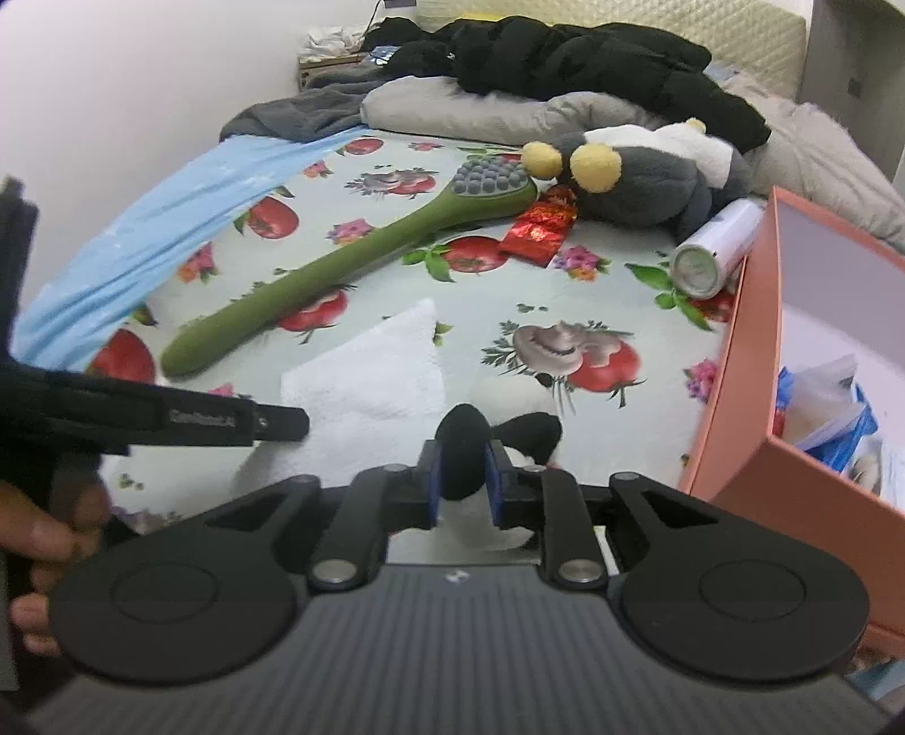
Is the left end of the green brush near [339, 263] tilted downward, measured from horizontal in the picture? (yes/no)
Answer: Yes.
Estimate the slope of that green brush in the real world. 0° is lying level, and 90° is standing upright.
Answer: 1°.
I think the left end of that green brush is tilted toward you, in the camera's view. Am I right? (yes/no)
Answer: Yes.
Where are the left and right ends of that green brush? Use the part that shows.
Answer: [163, 373] and [528, 172]
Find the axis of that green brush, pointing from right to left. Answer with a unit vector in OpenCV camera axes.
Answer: x=-0.73, y=0.55, z=-0.41
